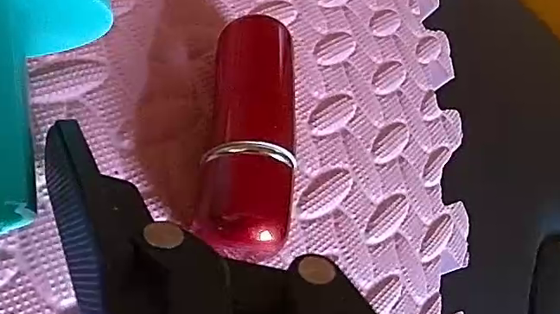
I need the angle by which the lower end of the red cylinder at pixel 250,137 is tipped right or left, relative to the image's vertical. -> 4 degrees left
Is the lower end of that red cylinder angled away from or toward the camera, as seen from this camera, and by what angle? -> 32 degrees toward
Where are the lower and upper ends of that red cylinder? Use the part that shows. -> 237,259 and 252,15
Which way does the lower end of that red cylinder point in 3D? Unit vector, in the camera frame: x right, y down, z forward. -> x=0.00, y=0.88, z=-0.48
